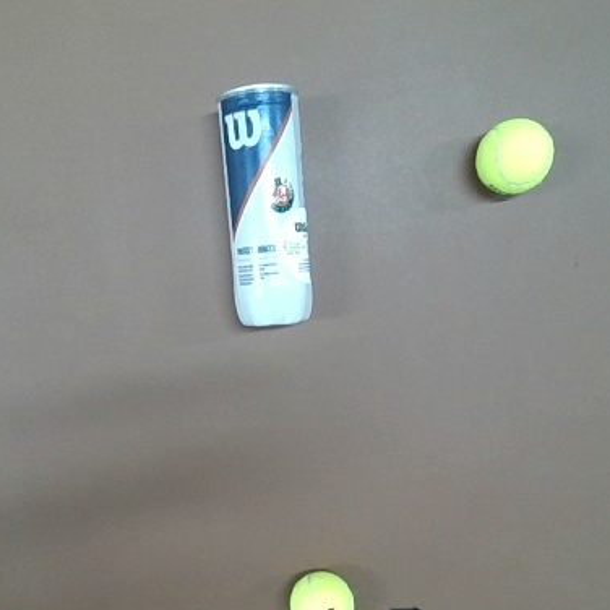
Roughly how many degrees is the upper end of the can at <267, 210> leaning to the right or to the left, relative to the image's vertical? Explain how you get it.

Ends: upper <260, 85>; lower <272, 325>
Result: 3° left

